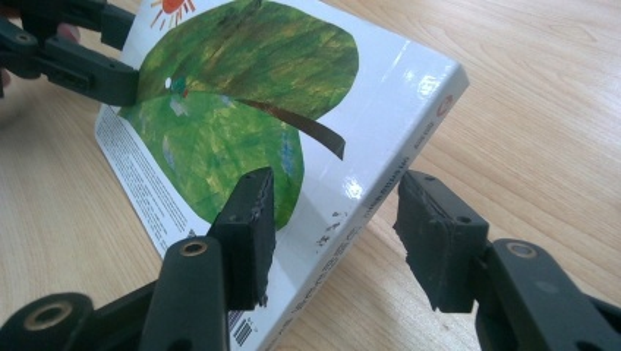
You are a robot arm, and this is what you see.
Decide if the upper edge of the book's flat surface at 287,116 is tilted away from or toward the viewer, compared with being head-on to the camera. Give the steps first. Normal (right, down, forward): [-0.47, -0.17, -0.86]
Result: away from the viewer
